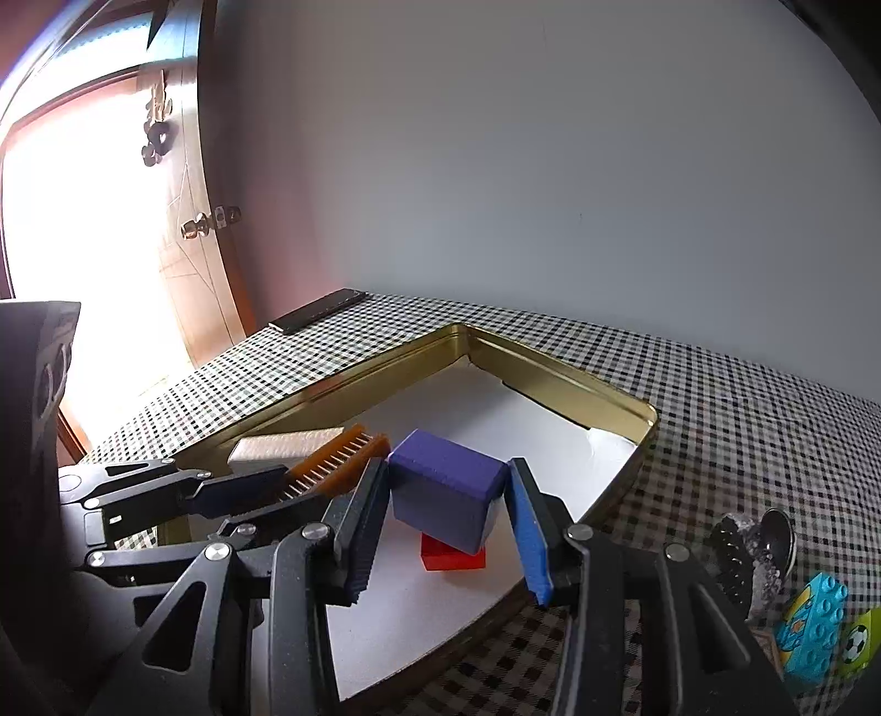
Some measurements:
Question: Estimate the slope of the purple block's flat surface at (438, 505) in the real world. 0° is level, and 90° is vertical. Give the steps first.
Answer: Normal (right, down, forward): x=-0.48, y=0.41, z=-0.78
Up: x=-0.10, y=-0.86, z=-0.49
Result: 86 degrees

